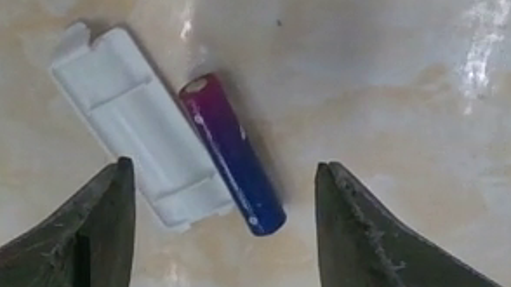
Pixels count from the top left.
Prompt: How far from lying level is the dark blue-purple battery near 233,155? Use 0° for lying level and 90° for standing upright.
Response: 5°

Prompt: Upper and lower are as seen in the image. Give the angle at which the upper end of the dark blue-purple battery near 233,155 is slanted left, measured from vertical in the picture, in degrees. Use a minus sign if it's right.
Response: 29

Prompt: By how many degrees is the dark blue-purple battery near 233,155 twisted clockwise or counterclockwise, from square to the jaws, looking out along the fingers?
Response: Counterclockwise by 32°

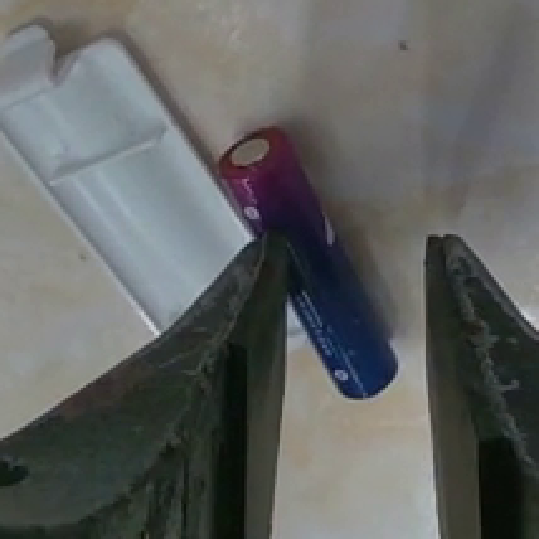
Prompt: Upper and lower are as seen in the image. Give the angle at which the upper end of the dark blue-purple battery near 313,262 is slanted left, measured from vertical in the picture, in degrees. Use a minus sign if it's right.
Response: 26

